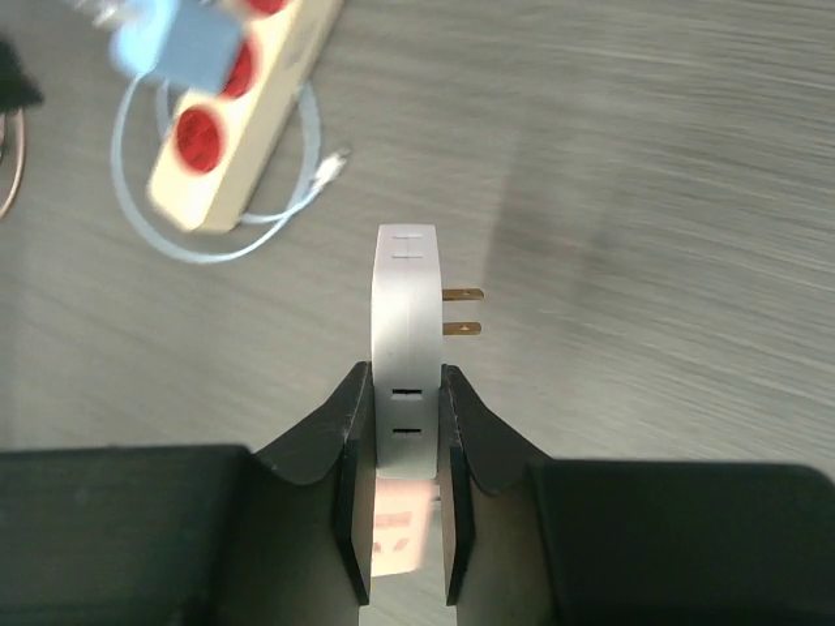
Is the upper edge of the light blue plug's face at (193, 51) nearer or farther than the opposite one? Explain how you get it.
Normal (right, down, forward): x=0.77, y=0.57, z=-0.30
Result: nearer
